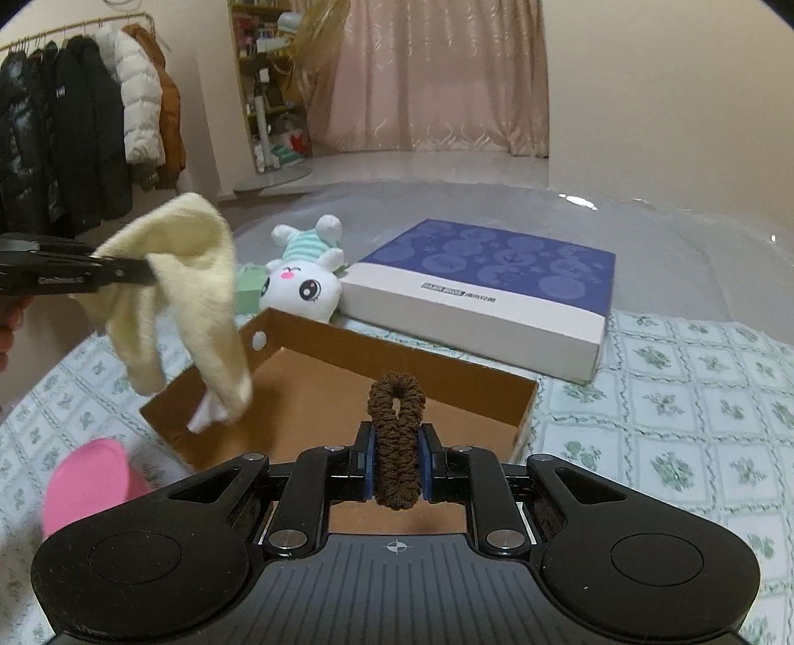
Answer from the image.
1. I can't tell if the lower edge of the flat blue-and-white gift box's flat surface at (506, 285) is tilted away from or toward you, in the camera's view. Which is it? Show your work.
Normal (right, down, forward): (-0.09, -0.83, -0.55)
Result: Toward me.
